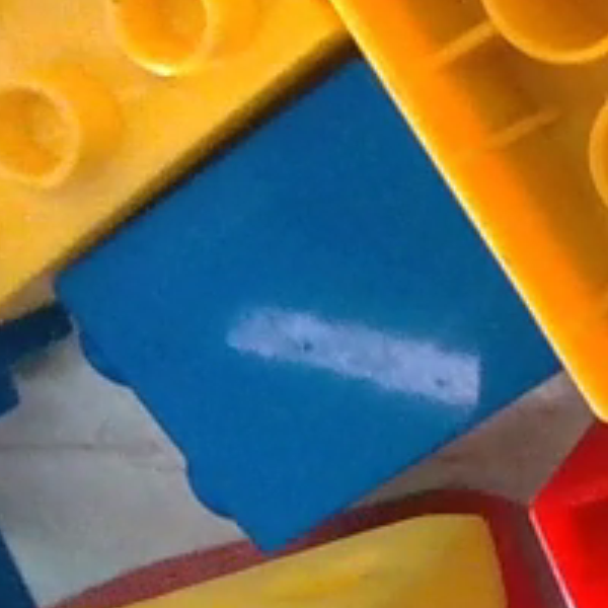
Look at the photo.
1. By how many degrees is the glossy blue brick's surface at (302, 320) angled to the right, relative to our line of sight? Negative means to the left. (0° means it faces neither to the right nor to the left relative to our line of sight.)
-32
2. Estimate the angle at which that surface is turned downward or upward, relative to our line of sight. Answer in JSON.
{"direction": "down", "degrees": 23}
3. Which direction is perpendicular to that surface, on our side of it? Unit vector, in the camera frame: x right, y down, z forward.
x=-0.49, y=0.32, z=-0.81
